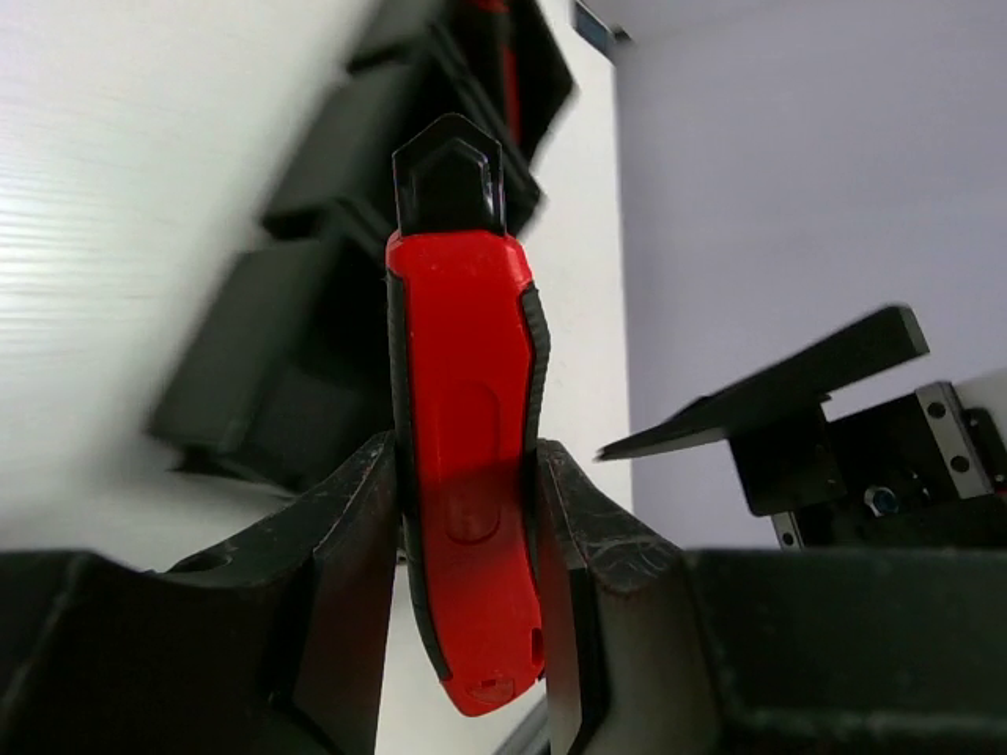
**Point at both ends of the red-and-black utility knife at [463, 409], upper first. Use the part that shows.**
[447, 115] and [479, 714]

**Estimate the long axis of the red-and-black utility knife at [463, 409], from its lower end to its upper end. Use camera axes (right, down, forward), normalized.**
(-0.03, -0.96, -0.29)

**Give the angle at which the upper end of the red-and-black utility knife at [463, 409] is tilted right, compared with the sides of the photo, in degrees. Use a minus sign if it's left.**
-3

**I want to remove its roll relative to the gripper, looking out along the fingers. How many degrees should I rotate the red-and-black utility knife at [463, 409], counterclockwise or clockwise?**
Turn it clockwise by 2°

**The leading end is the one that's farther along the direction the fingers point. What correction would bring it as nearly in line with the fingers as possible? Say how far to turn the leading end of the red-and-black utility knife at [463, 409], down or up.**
Turn it down by 56°

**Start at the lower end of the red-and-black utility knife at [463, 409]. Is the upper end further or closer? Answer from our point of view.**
Closer

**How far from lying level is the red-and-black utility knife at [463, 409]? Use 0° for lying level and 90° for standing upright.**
7°

